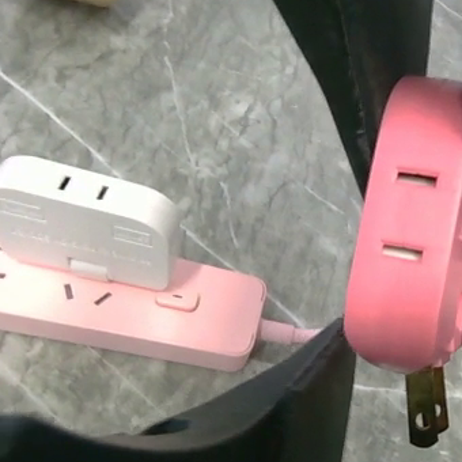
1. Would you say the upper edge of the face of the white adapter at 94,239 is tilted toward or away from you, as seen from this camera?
toward
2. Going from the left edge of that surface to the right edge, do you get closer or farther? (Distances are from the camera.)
closer
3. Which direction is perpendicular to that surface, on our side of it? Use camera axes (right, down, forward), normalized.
x=-0.24, y=0.79, z=-0.57
